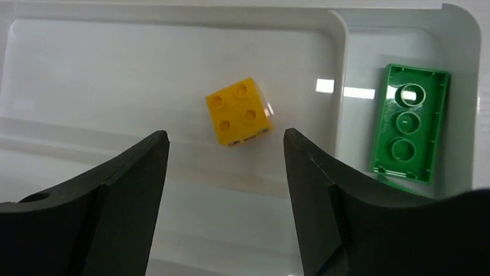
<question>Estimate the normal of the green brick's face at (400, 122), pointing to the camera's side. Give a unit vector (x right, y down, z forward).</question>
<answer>(-0.27, 0.03, -0.96)</answer>
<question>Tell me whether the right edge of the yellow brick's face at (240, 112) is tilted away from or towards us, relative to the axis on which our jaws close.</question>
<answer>towards us</answer>
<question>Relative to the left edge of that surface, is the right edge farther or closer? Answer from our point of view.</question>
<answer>closer</answer>
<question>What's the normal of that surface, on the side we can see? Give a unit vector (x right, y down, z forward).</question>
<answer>(-0.20, 0.12, -0.97)</answer>
